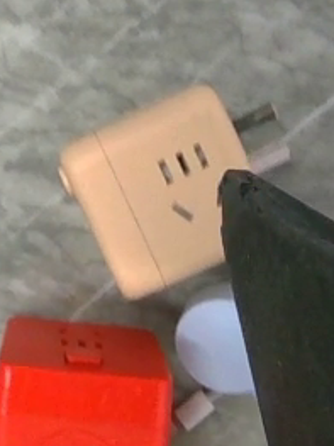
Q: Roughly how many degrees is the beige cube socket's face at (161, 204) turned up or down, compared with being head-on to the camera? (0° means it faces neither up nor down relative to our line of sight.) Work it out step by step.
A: Normal (right, down, forward): (0.12, 0.13, -0.98)
Result: down by 6 degrees
